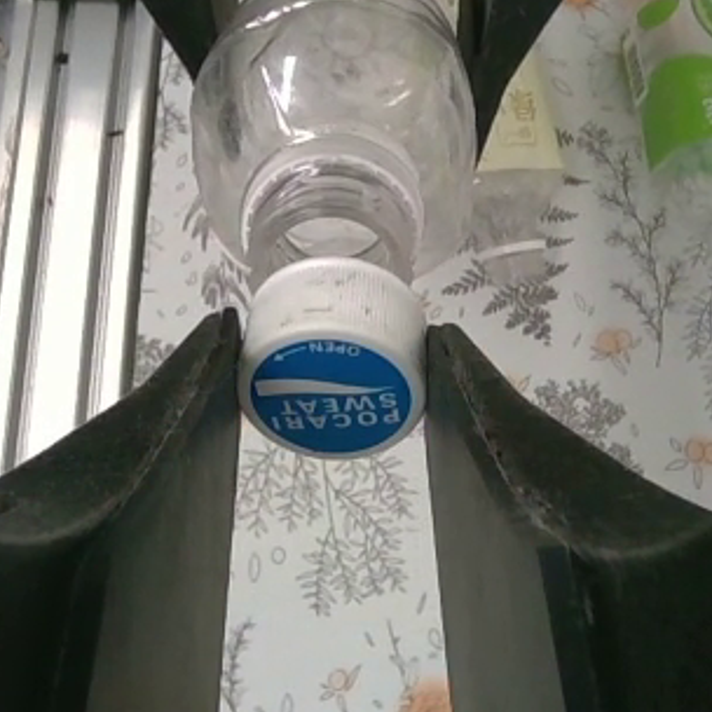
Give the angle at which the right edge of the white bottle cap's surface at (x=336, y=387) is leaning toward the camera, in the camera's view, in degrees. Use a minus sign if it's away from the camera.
3
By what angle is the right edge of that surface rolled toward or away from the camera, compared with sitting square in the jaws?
toward by 2 degrees
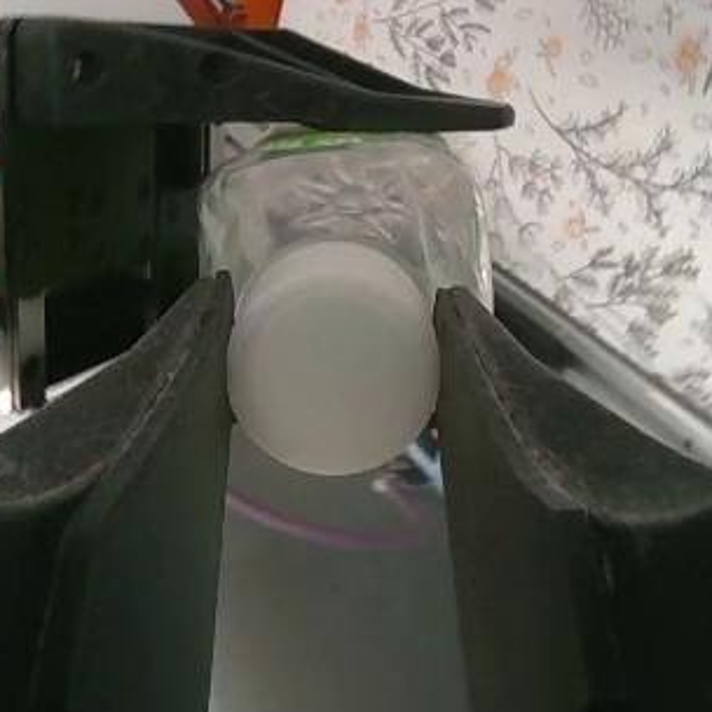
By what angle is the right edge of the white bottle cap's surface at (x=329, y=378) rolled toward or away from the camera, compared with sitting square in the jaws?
away by 3 degrees
